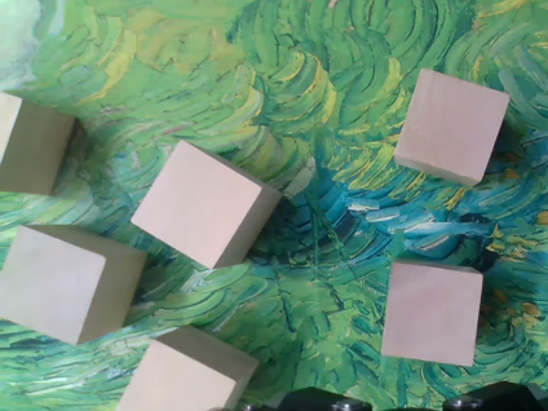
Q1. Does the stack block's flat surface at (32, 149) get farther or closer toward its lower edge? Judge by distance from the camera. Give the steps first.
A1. Normal (right, down, forward): [0.92, 0.31, -0.24]
Result: Farther

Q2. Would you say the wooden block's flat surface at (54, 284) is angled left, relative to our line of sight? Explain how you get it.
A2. Normal (right, down, forward): [-0.21, -0.03, -0.98]
Result: Yes

